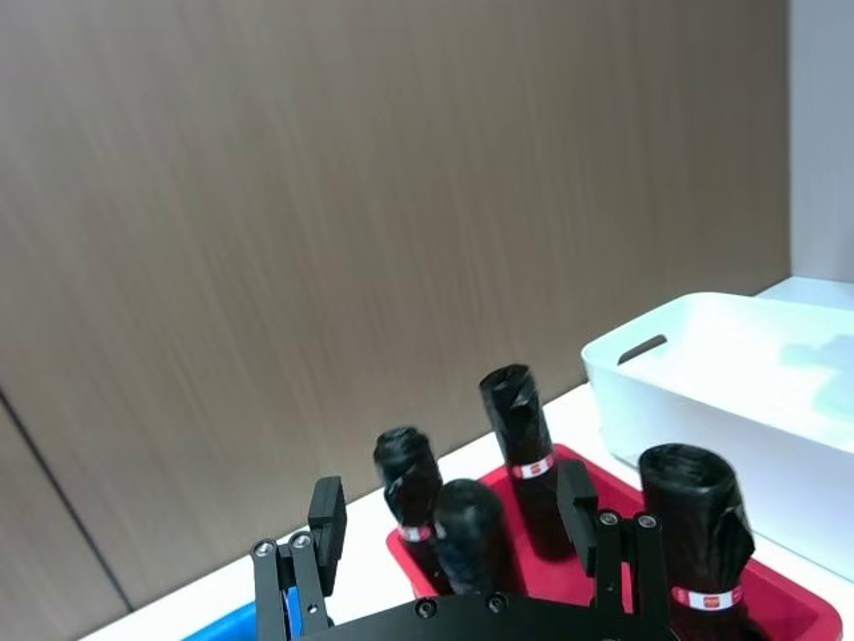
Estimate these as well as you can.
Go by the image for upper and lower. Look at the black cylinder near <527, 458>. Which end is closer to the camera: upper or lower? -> Upper
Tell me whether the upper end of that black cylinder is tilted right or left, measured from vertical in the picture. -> Left
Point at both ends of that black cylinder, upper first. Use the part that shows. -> <503, 367> and <554, 559>
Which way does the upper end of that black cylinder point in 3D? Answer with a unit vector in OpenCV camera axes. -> x=-0.28, y=-0.94, z=-0.21
